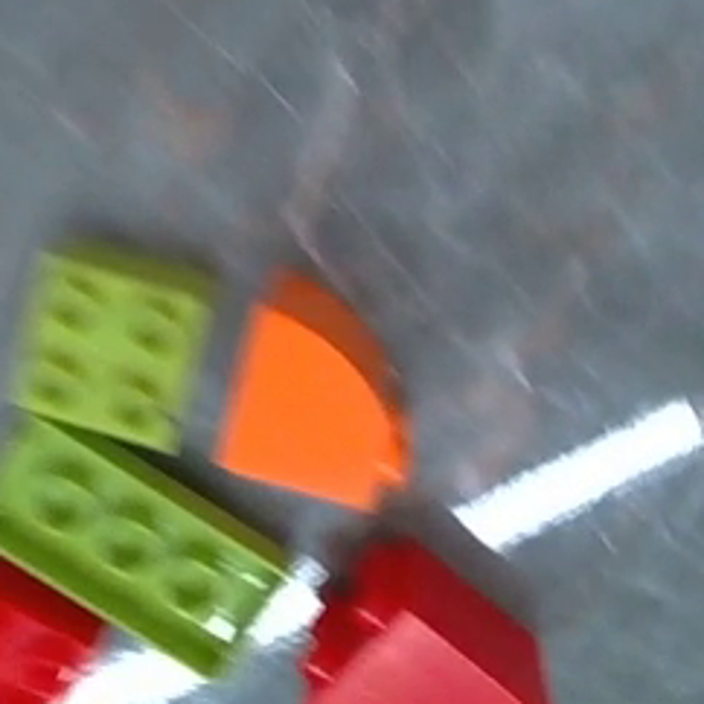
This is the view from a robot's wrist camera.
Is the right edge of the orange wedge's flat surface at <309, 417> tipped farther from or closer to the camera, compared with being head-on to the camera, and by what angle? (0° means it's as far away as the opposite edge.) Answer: 4° closer
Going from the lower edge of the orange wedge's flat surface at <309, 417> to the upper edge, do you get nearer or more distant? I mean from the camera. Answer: Nearer
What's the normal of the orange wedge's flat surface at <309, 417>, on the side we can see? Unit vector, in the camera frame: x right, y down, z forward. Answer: x=-0.02, y=0.26, z=-0.97
